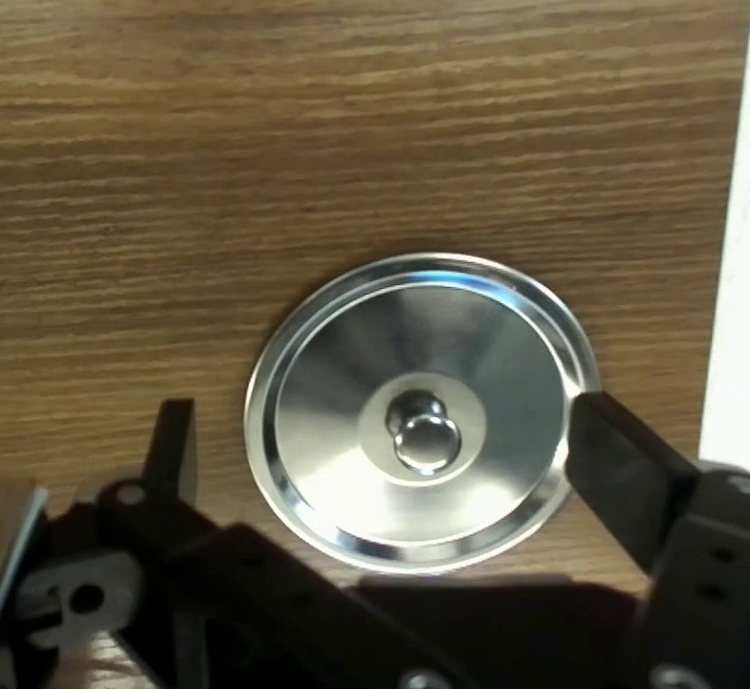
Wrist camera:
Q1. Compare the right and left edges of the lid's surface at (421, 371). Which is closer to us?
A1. the left edge

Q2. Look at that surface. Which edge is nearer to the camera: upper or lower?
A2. the upper edge

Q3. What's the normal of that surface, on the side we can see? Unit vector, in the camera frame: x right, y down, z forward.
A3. [0.12, 0.31, -0.94]

